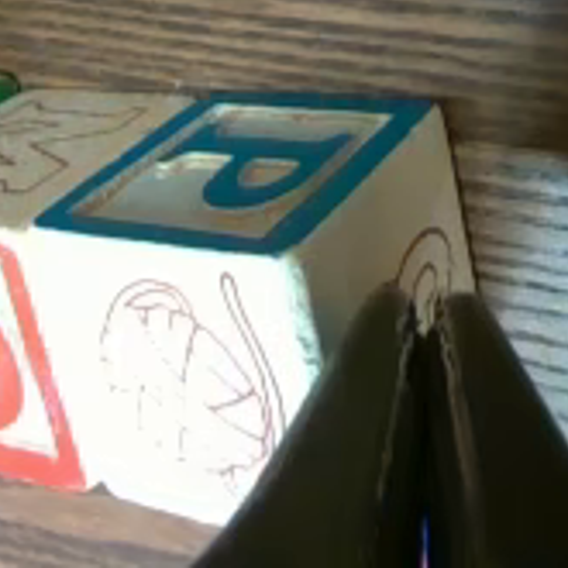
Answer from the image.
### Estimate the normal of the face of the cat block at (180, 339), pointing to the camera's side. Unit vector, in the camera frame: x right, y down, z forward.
(-0.48, 0.54, -0.69)

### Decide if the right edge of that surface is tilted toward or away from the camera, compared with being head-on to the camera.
toward

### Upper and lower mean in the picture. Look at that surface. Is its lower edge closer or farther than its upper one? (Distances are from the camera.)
farther

